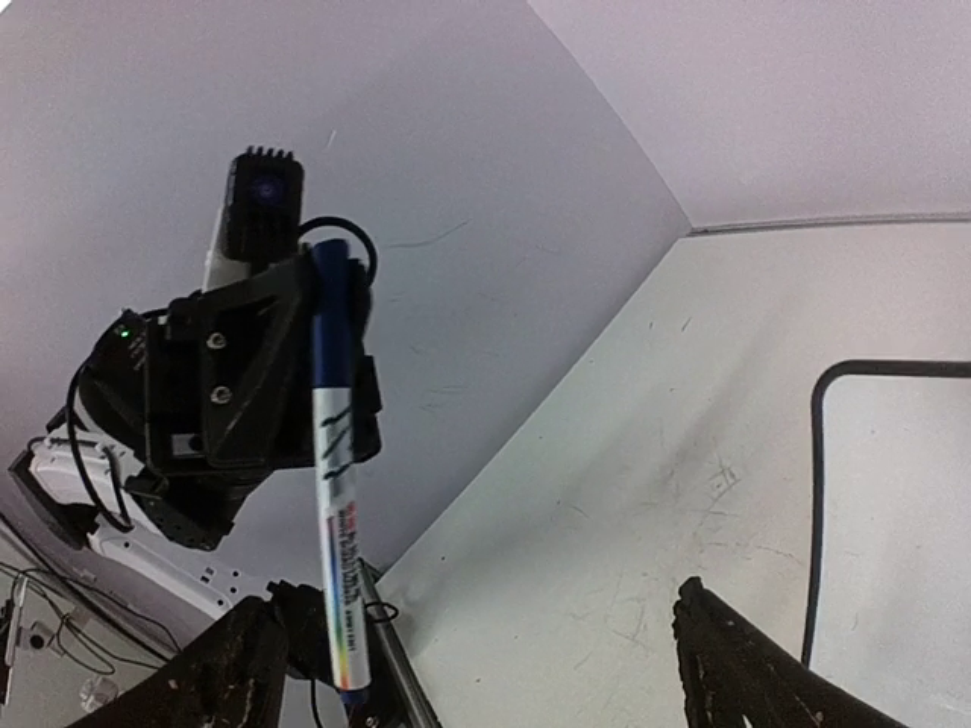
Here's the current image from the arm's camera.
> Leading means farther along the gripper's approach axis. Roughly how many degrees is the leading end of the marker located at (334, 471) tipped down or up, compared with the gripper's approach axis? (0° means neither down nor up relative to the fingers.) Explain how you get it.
Ends: upper (335, 240); lower (353, 703)
Axis, lower to upper (right, down, forward): x=-0.05, y=-0.99, z=0.16
Fingers: x=-0.02, y=-0.44, z=0.90
Result: 54 degrees up
